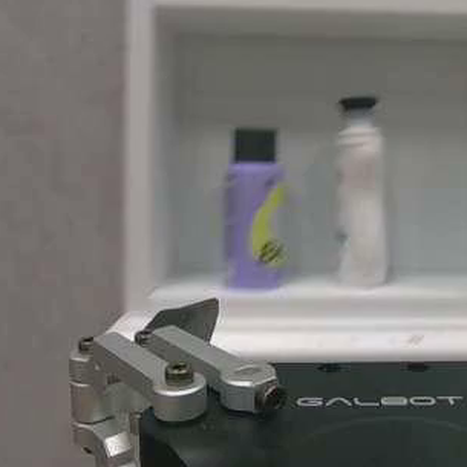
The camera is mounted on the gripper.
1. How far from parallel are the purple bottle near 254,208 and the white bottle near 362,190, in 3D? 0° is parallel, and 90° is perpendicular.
4 degrees
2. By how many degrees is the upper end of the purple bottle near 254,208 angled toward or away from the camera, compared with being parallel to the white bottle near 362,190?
3 degrees away
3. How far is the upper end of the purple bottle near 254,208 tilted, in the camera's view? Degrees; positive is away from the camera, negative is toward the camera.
3
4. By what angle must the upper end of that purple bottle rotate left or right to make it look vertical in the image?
turn it 1 degree left
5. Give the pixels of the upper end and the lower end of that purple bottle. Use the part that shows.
256,130 and 253,288
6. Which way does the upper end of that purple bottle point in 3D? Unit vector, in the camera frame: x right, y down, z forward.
[0.02, -1.00, 0.00]
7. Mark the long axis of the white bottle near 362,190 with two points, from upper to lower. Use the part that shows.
359,97 and 364,285
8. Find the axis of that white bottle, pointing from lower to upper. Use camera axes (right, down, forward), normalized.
[-0.03, -1.00, -0.05]
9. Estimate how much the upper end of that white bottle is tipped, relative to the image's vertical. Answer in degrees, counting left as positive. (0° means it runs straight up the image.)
2
